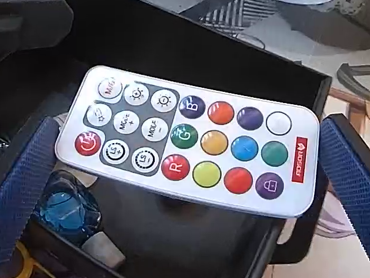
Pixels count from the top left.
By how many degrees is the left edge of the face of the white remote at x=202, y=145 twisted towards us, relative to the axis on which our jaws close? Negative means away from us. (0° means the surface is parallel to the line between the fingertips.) -1
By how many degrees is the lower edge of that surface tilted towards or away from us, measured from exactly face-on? towards us by 19°
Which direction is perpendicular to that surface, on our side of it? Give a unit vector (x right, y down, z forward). x=-0.02, y=-0.35, z=-0.94
